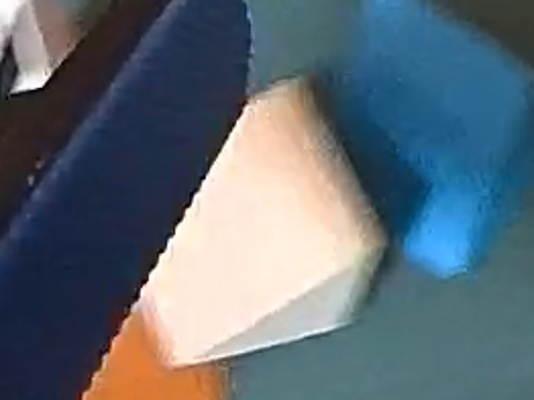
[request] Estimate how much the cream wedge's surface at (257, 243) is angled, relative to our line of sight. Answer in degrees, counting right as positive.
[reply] -34
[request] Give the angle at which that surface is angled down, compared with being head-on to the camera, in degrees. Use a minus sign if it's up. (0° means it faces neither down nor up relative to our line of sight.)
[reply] -7
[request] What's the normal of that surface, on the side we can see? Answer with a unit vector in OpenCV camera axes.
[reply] [-0.54, -0.13, -0.83]
